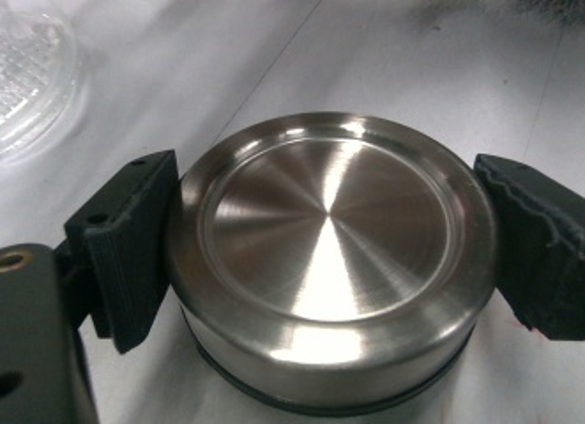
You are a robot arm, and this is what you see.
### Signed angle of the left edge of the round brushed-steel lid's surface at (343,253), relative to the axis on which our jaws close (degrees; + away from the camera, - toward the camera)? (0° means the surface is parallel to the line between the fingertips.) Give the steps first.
Normal (right, down, forward): x=-0.05, y=-0.58, z=-0.81
Line between the fingertips: x=1.00, y=0.00, z=-0.02
Result: 2

